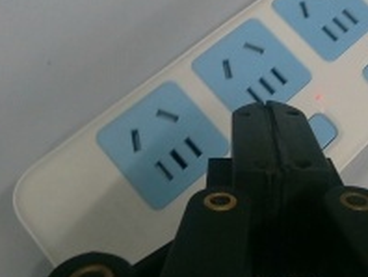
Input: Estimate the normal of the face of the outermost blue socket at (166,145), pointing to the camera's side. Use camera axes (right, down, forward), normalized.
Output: x=0.02, y=-0.24, z=-0.97
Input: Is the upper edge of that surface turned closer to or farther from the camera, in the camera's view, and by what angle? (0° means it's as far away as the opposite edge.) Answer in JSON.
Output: {"direction": "farther", "degrees": 13}
